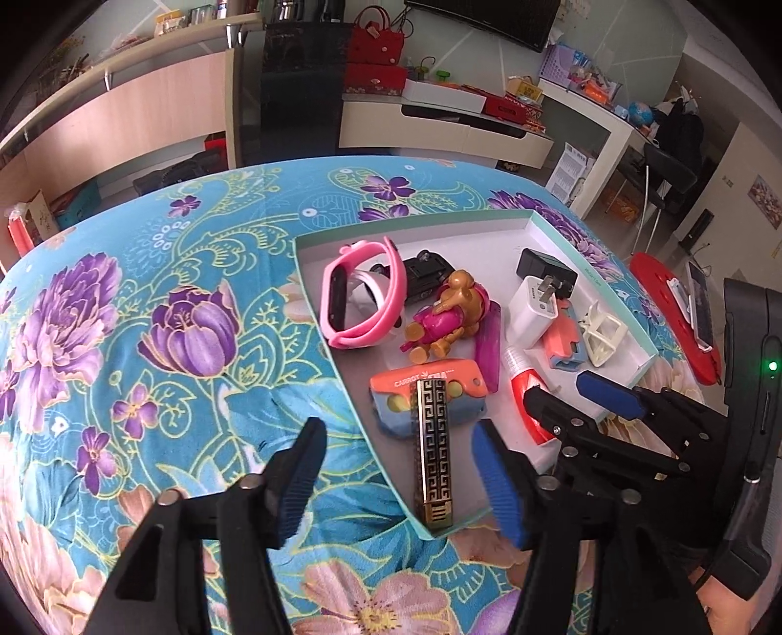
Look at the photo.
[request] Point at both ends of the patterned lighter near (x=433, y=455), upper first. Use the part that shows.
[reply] (x=431, y=377) and (x=433, y=532)
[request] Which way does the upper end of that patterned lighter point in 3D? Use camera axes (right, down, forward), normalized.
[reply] (-0.01, -0.95, 0.30)
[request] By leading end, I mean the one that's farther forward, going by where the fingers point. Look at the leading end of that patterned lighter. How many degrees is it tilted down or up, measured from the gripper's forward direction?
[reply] 62 deg up.
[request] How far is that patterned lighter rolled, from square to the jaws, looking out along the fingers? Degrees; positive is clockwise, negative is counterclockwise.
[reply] -1
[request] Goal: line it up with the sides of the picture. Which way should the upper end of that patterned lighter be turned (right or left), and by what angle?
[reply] 0 deg.
